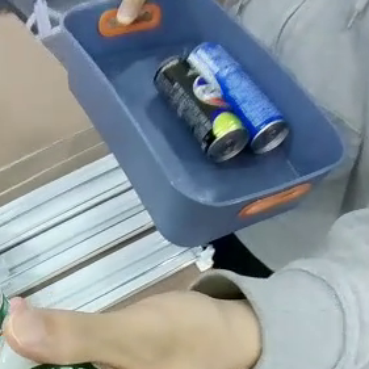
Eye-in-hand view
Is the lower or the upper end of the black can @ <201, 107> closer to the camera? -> Lower
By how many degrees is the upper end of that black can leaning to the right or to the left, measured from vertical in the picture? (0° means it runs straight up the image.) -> 39 degrees left
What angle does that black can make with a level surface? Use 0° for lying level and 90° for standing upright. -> 0 degrees
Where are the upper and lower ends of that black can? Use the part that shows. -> <163, 63> and <237, 154>
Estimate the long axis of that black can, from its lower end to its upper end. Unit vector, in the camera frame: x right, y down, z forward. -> [-0.51, -0.76, 0.40]
